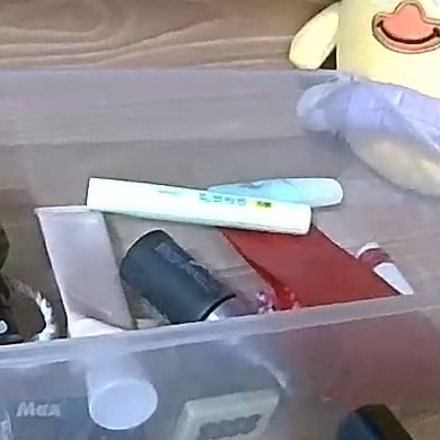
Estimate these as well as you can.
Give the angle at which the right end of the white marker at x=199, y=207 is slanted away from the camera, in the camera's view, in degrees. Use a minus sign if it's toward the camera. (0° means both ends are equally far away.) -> 5
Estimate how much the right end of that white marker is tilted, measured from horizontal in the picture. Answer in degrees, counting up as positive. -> -7
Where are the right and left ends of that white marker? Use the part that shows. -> x=312, y=221 and x=86, y=193
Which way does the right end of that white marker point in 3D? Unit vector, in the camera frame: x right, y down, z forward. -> (0.99, 0.12, 0.11)
